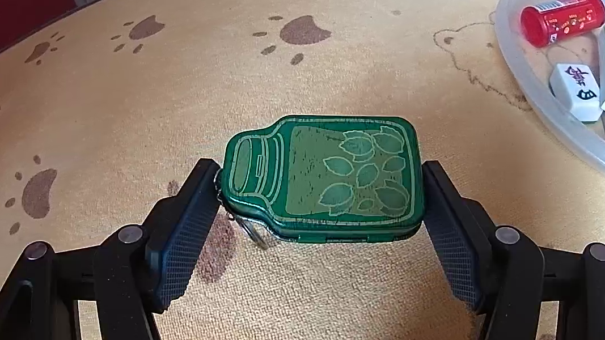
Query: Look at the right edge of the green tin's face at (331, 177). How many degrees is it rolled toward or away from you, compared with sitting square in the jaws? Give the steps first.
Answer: Normal (right, down, forward): x=-0.03, y=-0.42, z=-0.91
Line between the fingertips: x=1.00, y=0.01, z=-0.03
Result: 0 deg
